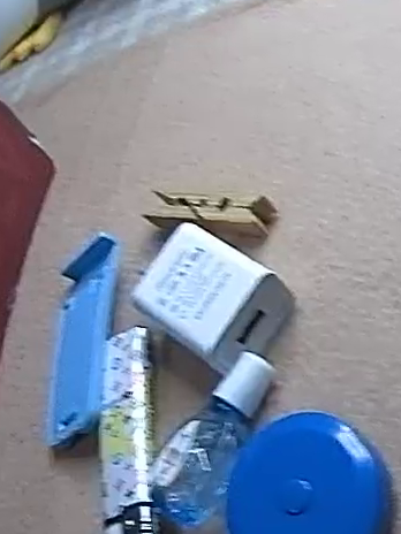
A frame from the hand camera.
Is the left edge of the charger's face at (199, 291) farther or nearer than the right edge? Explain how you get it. Normal (right, down, forward): [-0.53, -0.49, -0.69]
Result: farther
